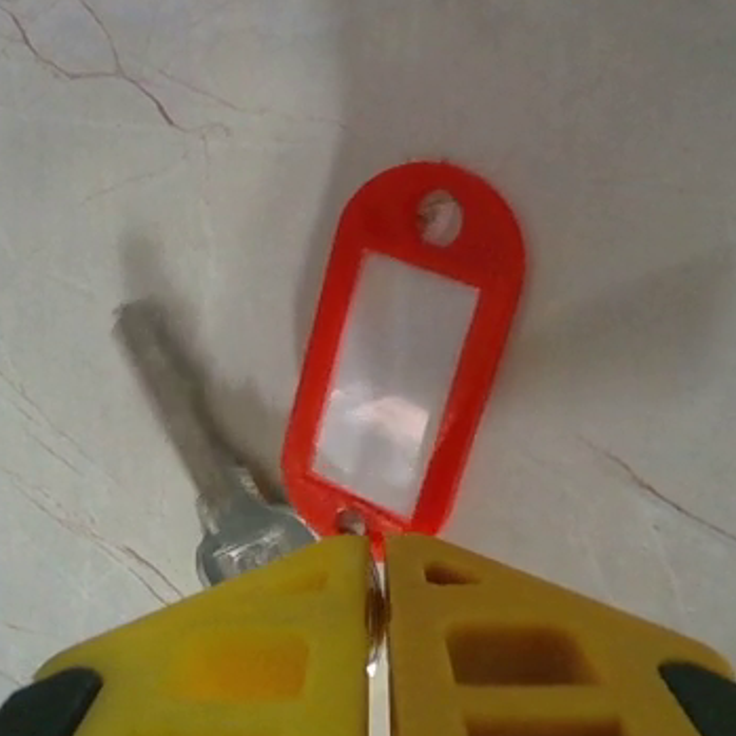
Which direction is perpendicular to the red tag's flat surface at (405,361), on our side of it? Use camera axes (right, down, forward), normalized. [-0.50, 0.28, -0.82]
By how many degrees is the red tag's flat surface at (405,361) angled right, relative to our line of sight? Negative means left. -29
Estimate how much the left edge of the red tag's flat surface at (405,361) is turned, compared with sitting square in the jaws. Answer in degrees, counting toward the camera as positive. -30
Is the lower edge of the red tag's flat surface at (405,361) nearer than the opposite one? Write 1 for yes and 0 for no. 0
